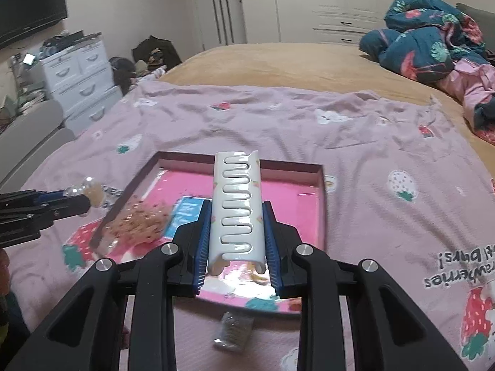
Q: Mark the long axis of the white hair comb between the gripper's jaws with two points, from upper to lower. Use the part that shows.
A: x=236, y=151 and x=236, y=275
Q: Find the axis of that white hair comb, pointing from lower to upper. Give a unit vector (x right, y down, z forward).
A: [-0.03, -0.80, 0.60]
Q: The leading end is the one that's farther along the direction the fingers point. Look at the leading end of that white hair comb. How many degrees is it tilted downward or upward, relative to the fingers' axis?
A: 30 deg up
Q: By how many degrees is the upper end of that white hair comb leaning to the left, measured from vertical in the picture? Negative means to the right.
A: 0
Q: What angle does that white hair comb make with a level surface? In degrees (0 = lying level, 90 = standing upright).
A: 5 deg
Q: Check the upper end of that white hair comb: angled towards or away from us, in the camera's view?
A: Away
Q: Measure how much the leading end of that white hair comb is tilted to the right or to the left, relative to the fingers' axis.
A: 0 deg
